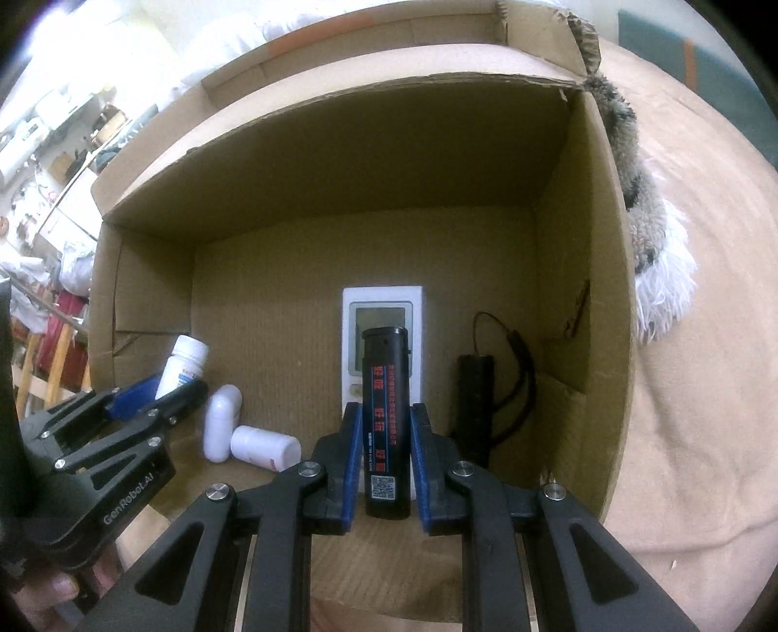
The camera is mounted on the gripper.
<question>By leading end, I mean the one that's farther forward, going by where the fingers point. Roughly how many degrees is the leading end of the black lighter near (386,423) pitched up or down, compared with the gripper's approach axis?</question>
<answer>62 deg up</answer>
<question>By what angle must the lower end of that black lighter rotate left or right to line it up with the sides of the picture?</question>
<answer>turn it 1 deg left</answer>
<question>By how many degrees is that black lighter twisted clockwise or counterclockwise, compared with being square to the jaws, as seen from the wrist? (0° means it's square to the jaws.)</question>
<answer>2 deg counterclockwise</answer>
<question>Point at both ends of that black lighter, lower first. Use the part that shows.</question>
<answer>(388,519) and (384,327)</answer>
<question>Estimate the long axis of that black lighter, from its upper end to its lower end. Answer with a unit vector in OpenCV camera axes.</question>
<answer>(0.02, 0.95, -0.30)</answer>
